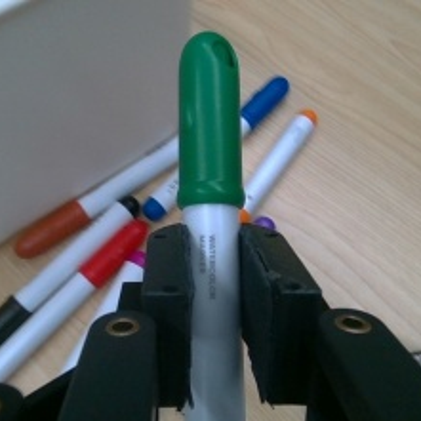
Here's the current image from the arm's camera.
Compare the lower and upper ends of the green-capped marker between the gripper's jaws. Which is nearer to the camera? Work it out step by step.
Ends: upper 207,31; lower 212,207
Axis, lower to upper (right, down, forward): [-0.03, -0.98, 0.21]
Result: The lower end.

